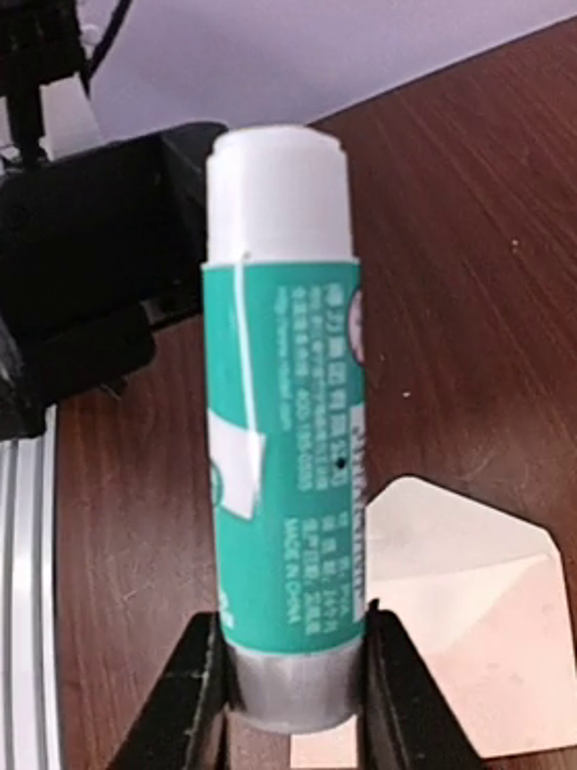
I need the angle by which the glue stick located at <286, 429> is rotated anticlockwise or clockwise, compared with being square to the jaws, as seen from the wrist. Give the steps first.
Ends: upper <279, 126>; lower <292, 732>
Axis, lower to upper (right, down, forward): x=-0.02, y=-0.99, z=-0.11
Fingers: x=-0.01, y=-0.54, z=0.84
Result: 0 degrees

